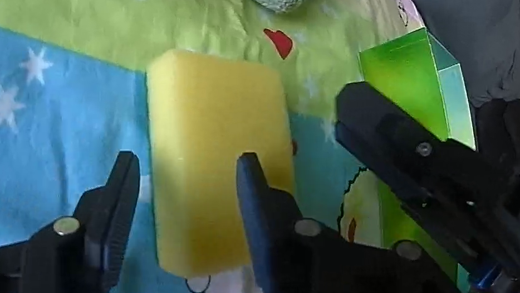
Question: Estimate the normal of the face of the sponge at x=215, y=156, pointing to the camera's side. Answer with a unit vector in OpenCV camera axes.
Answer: x=0.65, y=-0.17, z=-0.74

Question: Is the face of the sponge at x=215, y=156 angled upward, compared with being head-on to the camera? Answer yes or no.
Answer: Yes

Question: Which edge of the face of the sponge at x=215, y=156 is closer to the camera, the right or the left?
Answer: Left

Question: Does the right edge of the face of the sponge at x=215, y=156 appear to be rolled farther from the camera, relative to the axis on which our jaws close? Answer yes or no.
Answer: Yes

